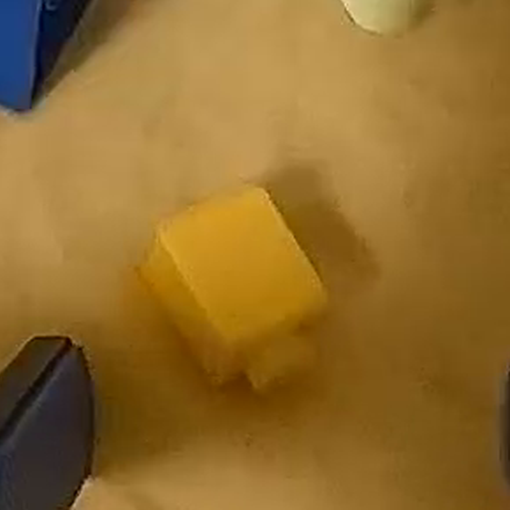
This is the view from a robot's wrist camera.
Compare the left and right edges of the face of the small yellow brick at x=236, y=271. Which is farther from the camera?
Right

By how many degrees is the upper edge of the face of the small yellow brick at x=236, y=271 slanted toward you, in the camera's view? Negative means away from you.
-19

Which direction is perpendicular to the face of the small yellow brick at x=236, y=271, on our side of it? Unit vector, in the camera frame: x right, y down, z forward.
x=0.17, y=-0.34, z=-0.93

